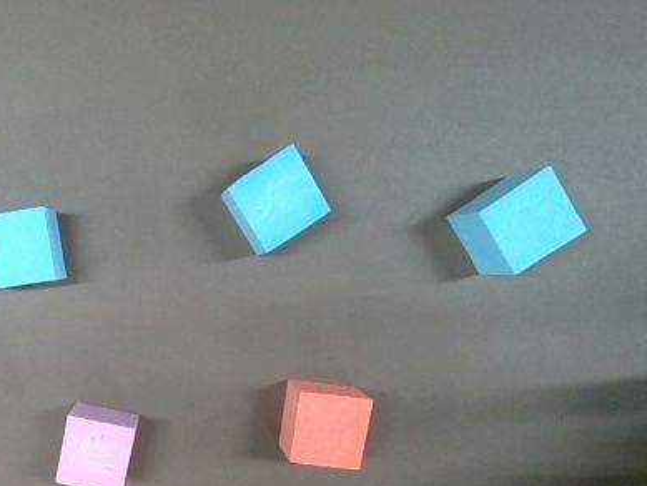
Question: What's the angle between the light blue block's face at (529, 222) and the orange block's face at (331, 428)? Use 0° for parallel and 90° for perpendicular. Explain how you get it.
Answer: Normal (right, down, forward): (0.22, -0.02, -0.97)
Other normal: (0.23, -0.03, -0.97)
Result: 1°

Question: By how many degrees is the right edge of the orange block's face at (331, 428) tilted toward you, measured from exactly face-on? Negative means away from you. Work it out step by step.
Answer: Normal (right, down, forward): (0.23, -0.03, -0.97)
Result: -14

